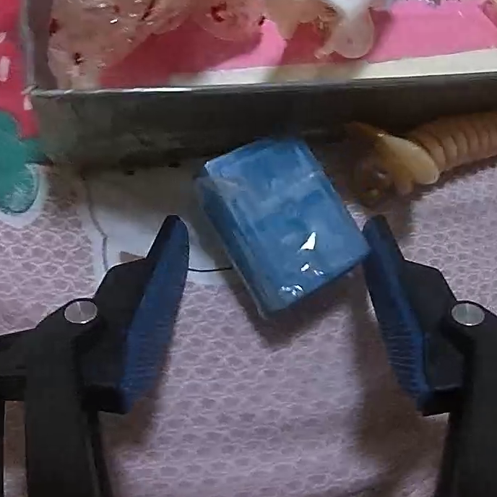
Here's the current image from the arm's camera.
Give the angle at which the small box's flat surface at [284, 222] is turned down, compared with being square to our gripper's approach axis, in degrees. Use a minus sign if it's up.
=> -42
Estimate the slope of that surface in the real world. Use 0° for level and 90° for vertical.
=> 7 degrees
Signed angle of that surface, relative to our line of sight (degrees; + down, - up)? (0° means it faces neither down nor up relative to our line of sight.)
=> -14
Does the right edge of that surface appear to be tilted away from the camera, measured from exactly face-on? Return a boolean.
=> true
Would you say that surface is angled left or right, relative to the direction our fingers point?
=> right
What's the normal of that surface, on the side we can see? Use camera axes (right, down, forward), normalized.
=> x=0.11, y=-0.17, z=-0.98
